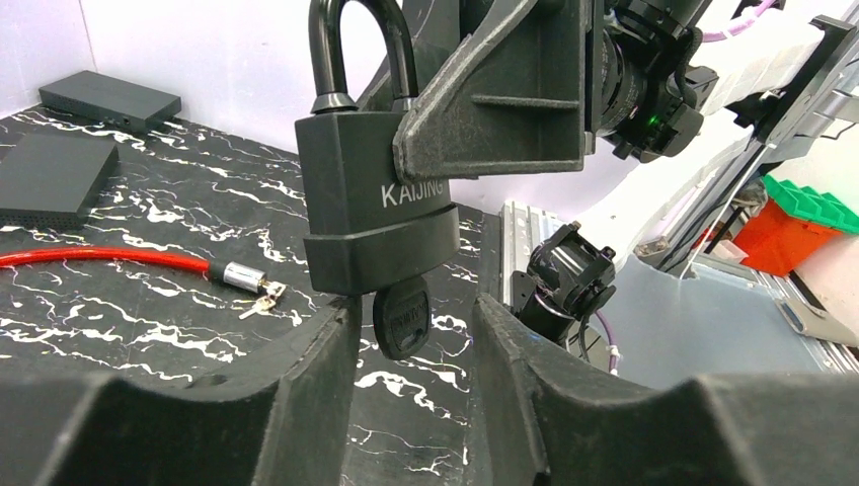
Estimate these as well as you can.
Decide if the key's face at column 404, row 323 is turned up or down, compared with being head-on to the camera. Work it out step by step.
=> Normal (right, down, forward): [0.72, 0.23, -0.66]
Result: Down.
